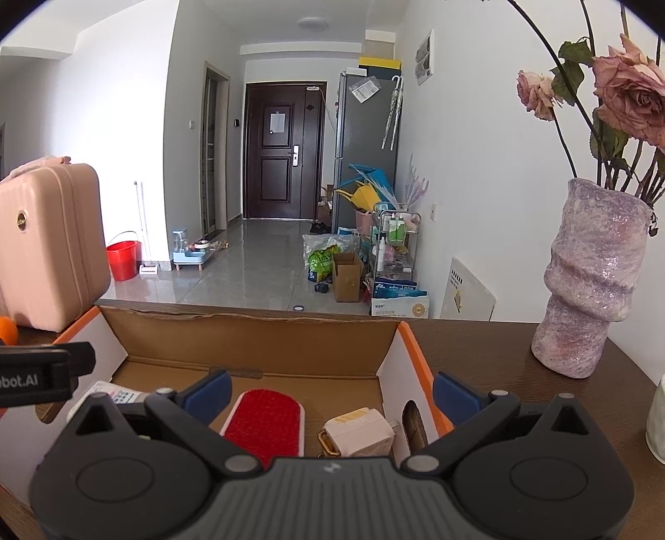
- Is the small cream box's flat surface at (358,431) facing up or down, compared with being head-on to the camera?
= Up
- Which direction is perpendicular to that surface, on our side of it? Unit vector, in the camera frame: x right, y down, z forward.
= x=0.06, y=-0.93, z=-0.37
